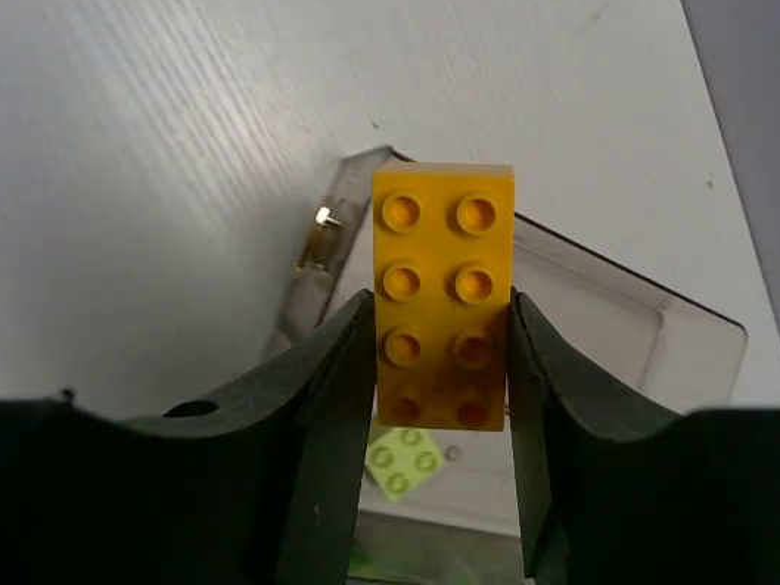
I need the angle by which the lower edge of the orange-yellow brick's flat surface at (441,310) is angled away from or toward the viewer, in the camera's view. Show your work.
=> Normal (right, down, forward): (-0.11, 0.25, -0.96)
Result: 16 degrees away from the viewer
